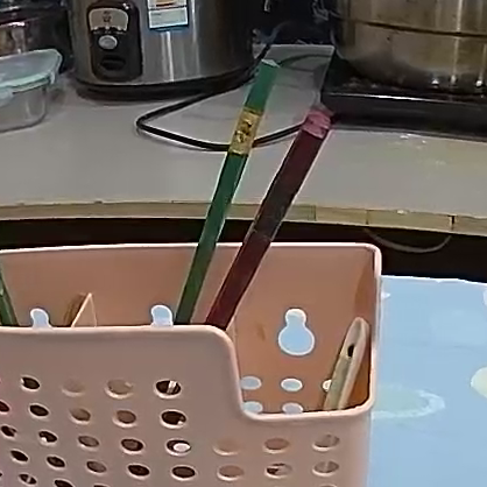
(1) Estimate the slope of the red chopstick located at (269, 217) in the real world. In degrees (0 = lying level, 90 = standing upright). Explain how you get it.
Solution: Ends: lower (214, 327); upper (325, 109)
Axis, upper to lower (right, down, forward): x=-0.38, y=0.79, z=0.48
Up: x=-0.06, y=-0.90, z=-0.44
Result: 63 deg.
